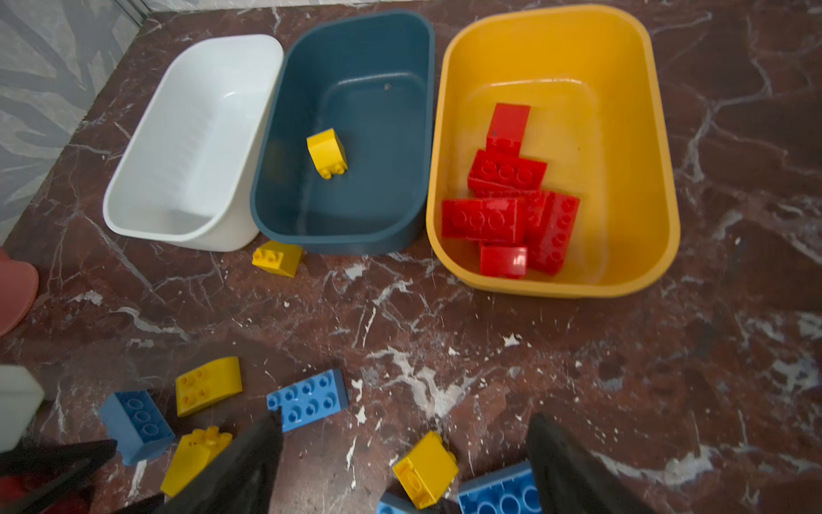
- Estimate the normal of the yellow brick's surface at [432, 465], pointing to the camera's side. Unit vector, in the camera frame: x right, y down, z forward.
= (0.39, -0.70, -0.60)
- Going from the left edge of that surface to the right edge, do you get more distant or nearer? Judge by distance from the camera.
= More distant.
